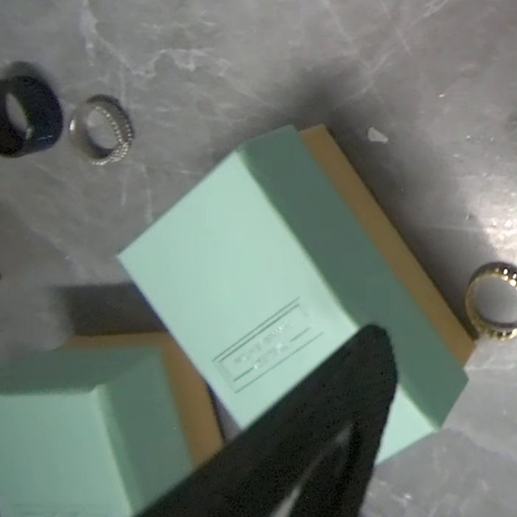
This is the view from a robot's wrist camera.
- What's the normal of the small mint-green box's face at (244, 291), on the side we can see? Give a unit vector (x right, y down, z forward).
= (-0.68, 0.41, -0.62)
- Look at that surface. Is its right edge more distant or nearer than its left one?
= Nearer
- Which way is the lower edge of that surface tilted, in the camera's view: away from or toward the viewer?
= Away
